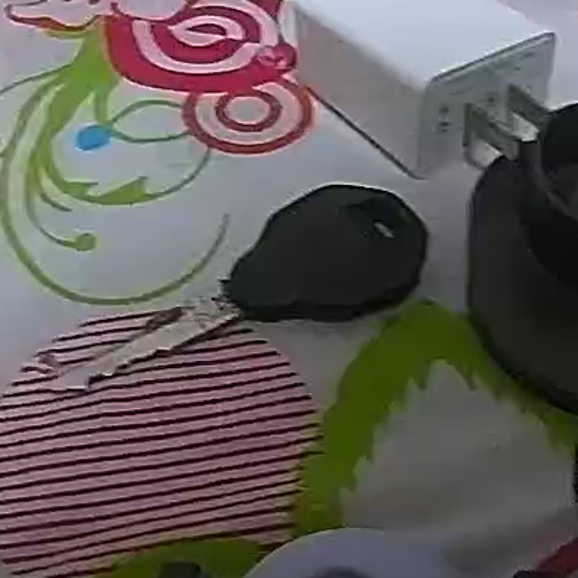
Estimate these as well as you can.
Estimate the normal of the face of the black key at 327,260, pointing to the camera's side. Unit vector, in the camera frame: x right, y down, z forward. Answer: x=-0.06, y=-0.63, z=-0.77
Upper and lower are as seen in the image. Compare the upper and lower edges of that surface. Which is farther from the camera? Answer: upper
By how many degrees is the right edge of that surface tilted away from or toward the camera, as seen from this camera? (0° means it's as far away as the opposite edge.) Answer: 2° toward
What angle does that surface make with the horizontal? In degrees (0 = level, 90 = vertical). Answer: 3°
